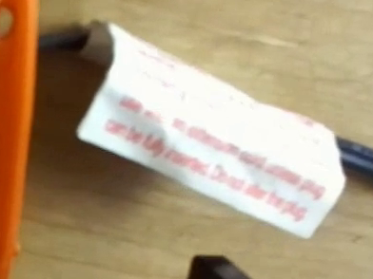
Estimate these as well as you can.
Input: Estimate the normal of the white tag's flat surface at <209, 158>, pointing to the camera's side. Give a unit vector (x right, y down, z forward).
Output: x=0.48, y=0.26, z=-0.84
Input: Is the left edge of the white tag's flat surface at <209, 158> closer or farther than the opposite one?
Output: Closer
